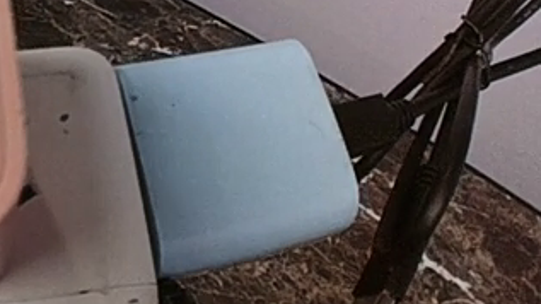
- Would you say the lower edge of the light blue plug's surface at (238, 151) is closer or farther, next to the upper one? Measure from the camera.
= closer
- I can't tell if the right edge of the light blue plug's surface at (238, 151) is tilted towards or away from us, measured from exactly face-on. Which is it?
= away
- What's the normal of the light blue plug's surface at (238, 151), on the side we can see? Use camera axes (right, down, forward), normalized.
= x=0.42, y=-0.38, z=-0.82
